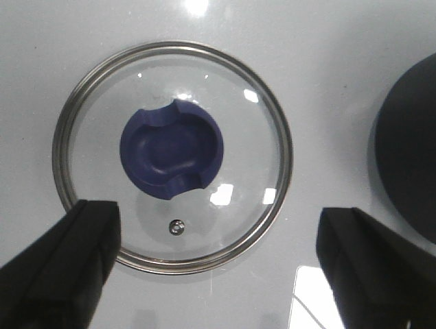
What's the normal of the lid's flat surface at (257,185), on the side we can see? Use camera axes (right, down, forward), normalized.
(0.05, -0.05, -1.00)
